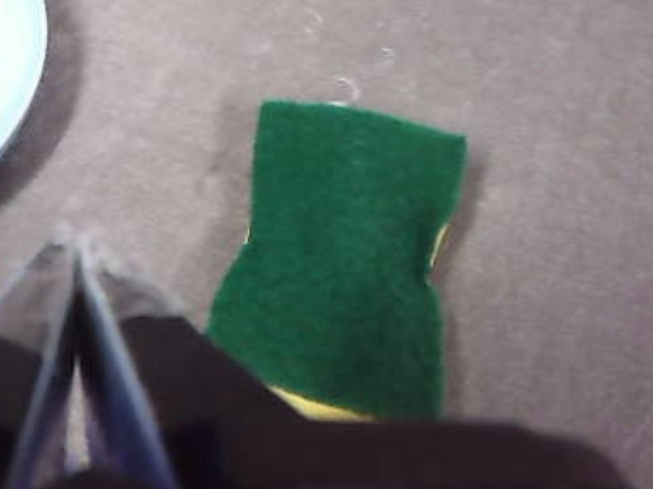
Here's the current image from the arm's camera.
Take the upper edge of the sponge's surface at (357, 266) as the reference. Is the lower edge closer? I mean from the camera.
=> yes
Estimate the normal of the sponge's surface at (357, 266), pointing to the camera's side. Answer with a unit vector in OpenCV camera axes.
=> [0.11, -0.43, -0.90]
